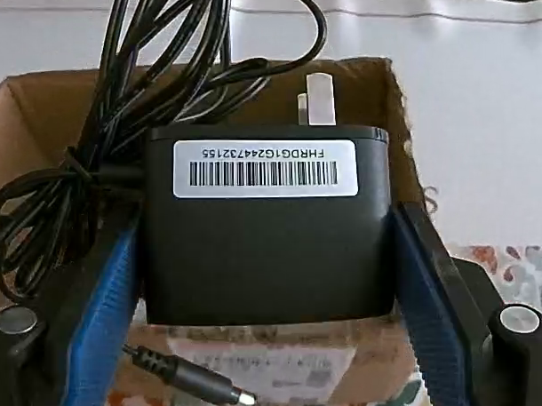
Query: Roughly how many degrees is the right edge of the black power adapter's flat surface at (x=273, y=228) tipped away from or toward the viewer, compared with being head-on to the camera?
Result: Away from the viewer by 6 degrees.
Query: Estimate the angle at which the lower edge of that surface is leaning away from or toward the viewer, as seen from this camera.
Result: Toward the viewer by 3 degrees.
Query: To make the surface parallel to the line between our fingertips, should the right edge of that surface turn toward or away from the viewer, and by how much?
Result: Turn it toward the viewer by 5 degrees.
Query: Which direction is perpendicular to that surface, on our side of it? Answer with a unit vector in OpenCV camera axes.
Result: x=0.10, y=-0.11, z=-0.99
